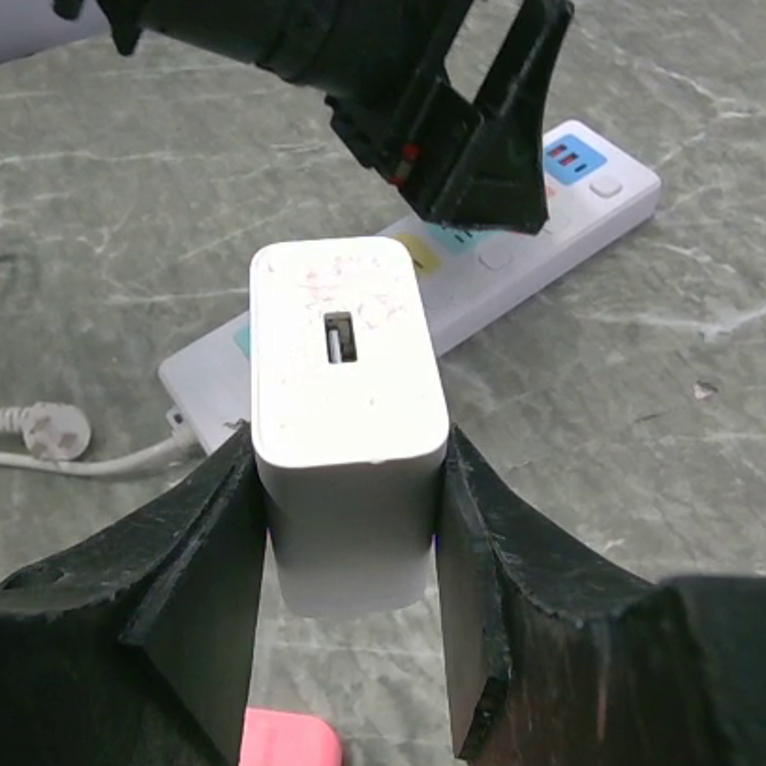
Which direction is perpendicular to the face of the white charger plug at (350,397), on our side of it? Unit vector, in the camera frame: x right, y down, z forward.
(0.02, -0.63, -0.77)
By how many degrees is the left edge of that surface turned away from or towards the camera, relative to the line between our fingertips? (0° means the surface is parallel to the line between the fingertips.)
Towards by 1 degree
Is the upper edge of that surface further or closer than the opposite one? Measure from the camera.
Further
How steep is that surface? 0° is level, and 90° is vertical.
10 degrees
